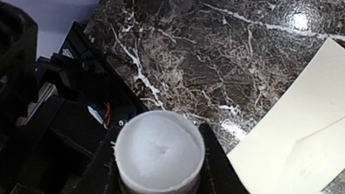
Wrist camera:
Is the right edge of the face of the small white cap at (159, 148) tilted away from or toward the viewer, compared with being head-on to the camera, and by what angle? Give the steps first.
Normal (right, down, forward): [-0.02, -0.27, -0.96]
Result: 4° toward the viewer

